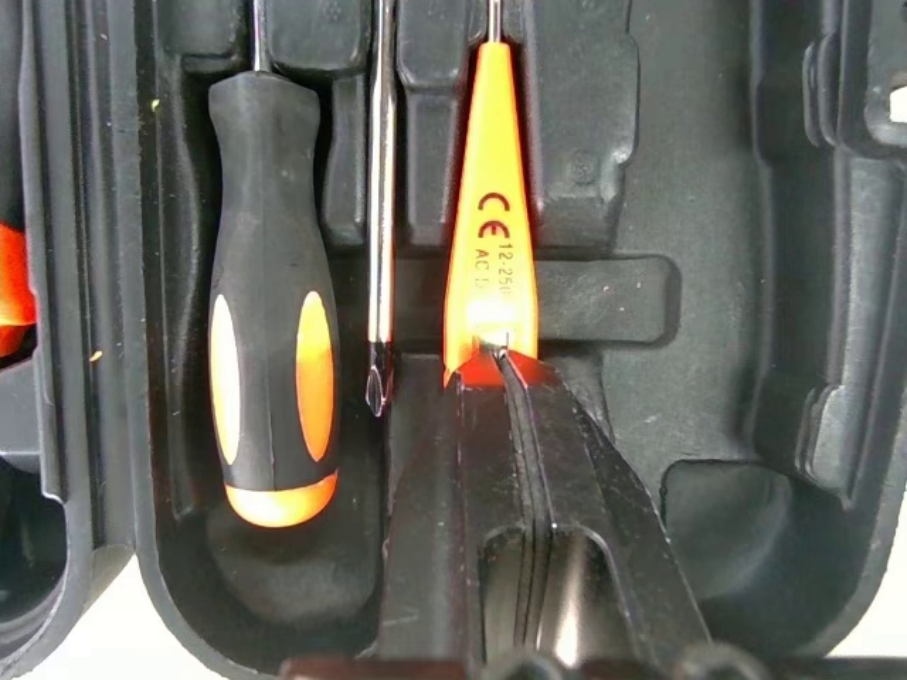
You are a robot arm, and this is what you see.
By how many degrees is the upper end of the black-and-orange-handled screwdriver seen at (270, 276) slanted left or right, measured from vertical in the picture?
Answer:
left by 2°
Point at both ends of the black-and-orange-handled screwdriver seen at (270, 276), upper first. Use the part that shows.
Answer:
(260, 0) and (281, 527)
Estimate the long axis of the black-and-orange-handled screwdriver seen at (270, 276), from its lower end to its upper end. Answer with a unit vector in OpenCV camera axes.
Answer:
[-0.04, -1.00, -0.01]
